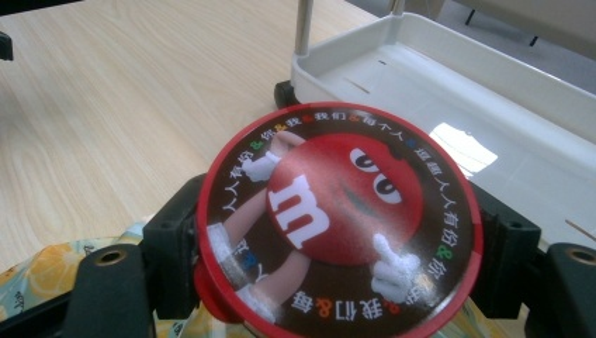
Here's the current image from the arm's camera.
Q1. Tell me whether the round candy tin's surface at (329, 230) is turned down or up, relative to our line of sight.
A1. up

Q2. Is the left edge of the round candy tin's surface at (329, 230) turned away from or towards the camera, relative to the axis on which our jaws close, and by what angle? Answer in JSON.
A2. {"direction": "towards", "degrees": 1}

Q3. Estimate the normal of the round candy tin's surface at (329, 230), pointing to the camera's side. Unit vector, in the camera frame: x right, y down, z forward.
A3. [0.03, -0.55, -0.83]

